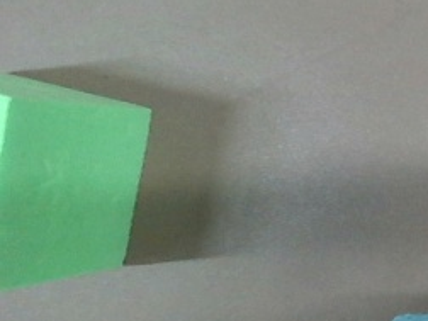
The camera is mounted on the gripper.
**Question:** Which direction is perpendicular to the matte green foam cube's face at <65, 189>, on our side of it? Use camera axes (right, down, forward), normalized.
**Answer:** x=0.82, y=0.25, z=-0.51

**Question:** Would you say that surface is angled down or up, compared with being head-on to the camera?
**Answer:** Down

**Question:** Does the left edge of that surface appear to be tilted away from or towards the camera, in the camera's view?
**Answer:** Towards

